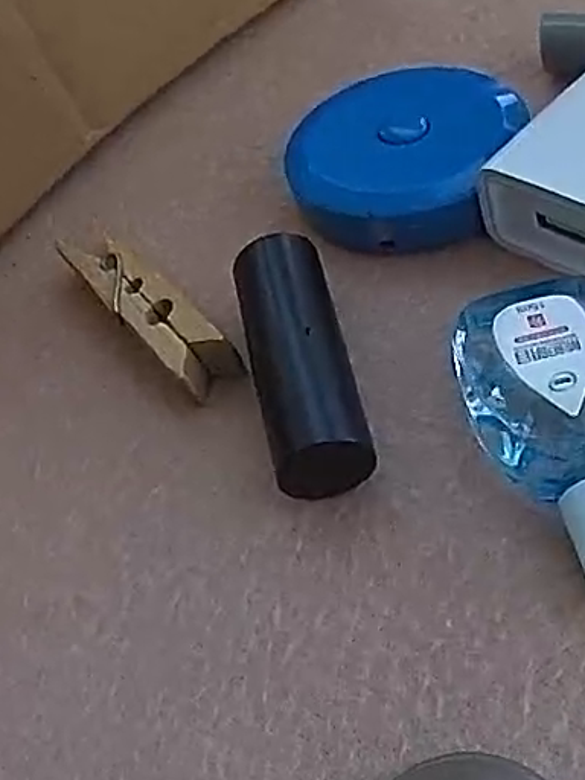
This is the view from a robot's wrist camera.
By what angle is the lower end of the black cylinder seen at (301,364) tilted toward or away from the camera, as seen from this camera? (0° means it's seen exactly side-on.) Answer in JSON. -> {"direction": "toward", "degrees": 39}
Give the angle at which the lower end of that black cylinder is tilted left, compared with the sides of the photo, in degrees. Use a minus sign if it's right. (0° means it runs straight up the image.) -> -12
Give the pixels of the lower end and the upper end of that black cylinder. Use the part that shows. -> (330,496) and (273,233)
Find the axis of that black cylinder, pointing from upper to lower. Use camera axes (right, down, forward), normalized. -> [0.17, 0.79, -0.59]
